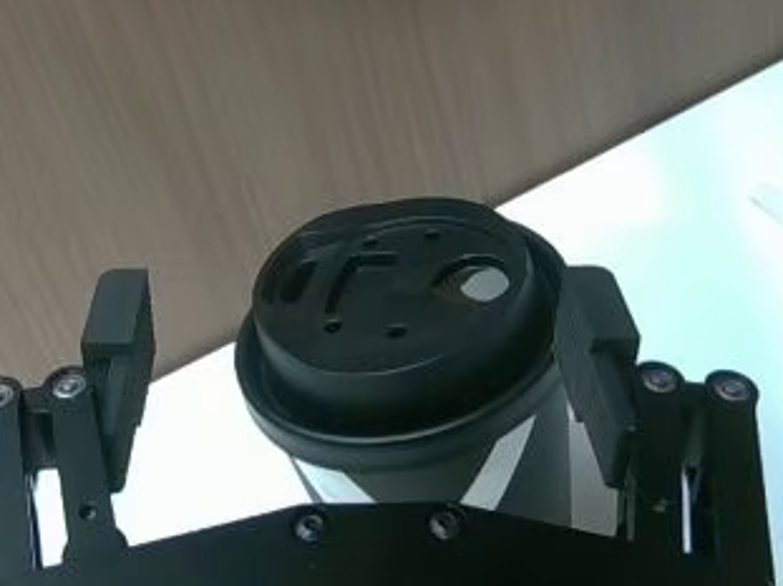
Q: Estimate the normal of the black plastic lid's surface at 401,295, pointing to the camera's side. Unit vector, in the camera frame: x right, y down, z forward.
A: [-0.22, -0.77, -0.60]
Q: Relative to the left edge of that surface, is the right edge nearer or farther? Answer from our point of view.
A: Nearer
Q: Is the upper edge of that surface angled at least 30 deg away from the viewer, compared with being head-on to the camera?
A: Yes
